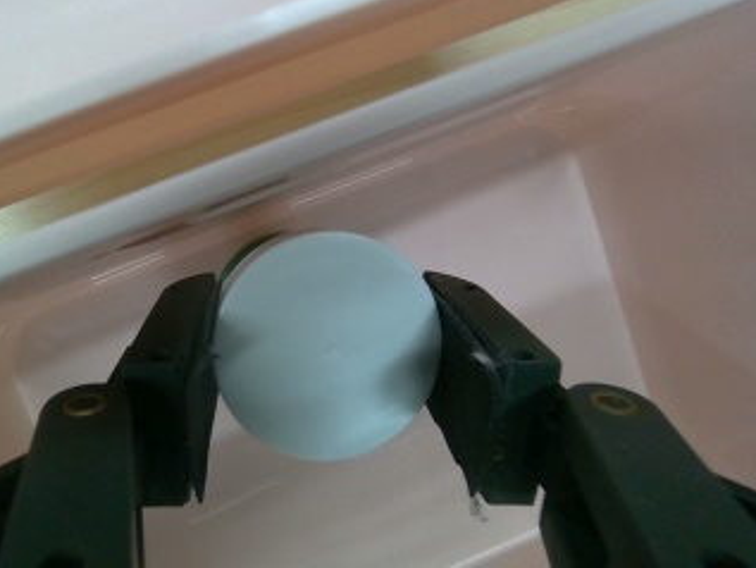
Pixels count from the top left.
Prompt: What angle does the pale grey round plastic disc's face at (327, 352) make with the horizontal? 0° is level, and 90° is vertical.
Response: 4°

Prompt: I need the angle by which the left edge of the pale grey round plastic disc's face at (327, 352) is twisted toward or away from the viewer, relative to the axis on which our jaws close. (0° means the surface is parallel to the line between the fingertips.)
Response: Toward by 3°

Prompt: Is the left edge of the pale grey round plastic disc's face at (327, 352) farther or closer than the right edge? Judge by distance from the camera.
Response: Closer

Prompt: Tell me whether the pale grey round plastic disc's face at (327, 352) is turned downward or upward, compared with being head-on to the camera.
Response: Down

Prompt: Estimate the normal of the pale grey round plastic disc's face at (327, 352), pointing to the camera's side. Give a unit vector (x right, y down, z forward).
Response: x=0.25, y=0.08, z=-0.96

